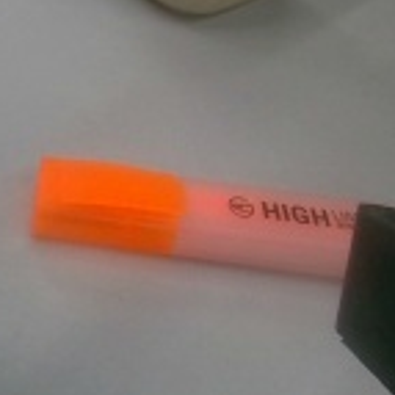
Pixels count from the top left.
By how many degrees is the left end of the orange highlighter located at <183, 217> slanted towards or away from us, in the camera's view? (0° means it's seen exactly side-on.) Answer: 16 degrees towards.
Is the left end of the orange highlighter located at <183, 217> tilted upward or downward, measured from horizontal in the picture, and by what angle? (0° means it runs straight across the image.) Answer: 9 degrees up.
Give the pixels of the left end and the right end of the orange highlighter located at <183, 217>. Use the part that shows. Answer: <35, 194> and <351, 243>
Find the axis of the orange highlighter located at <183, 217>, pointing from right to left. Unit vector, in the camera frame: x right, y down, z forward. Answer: x=-0.95, y=-0.15, z=-0.28
